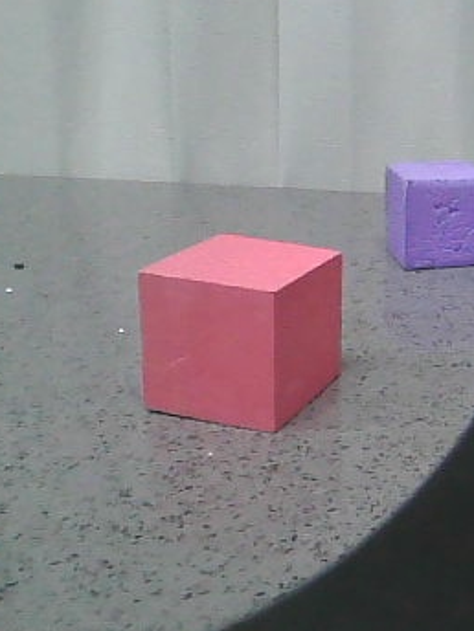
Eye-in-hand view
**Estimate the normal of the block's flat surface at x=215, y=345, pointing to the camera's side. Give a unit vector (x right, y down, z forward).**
(-0.53, 0.31, -0.79)

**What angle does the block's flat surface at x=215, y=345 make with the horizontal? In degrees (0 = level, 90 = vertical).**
90°.

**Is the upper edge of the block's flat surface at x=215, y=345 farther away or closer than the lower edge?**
Closer.

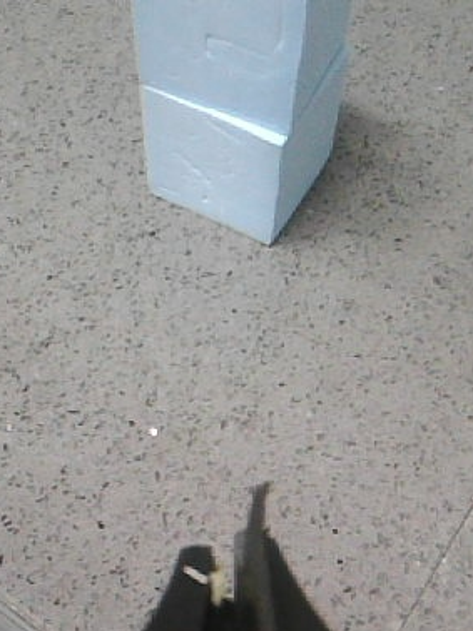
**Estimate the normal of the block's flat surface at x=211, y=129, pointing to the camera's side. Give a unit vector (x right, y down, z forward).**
(-0.47, 0.71, -0.53)

